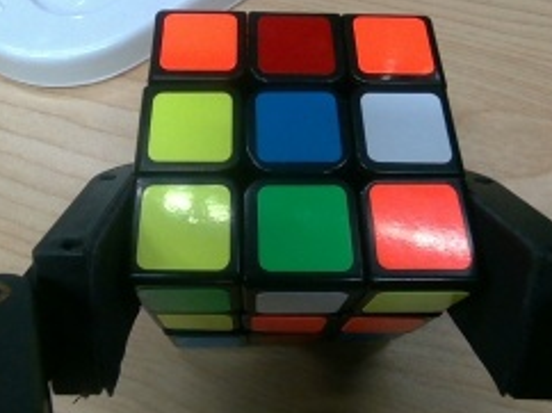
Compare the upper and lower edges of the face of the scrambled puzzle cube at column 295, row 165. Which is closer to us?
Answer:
lower
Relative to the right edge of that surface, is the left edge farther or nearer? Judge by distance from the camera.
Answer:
nearer
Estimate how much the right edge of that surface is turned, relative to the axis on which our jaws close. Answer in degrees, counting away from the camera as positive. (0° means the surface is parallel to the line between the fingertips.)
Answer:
3
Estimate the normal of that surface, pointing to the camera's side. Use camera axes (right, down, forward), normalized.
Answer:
(0.12, -0.30, -0.95)
